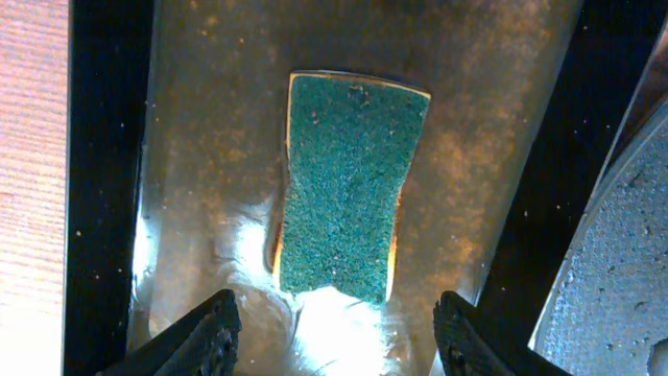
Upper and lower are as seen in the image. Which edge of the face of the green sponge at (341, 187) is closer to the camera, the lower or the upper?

Upper.

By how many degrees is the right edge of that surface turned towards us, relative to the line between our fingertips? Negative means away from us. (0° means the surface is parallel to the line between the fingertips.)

0

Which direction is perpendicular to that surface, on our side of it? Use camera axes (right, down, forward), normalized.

(-0.02, 0.23, -0.97)

